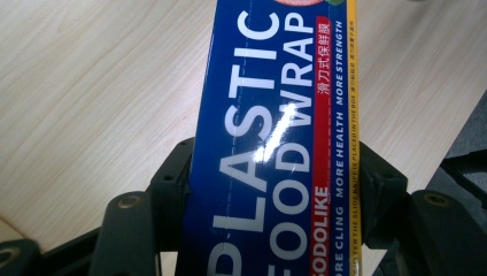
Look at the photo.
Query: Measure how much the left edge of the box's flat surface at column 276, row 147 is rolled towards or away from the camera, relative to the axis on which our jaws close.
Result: 0 degrees
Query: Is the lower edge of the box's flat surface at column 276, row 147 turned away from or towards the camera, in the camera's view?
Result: towards the camera
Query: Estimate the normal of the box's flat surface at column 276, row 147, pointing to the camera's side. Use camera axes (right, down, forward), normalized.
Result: (0.00, -0.26, -0.97)
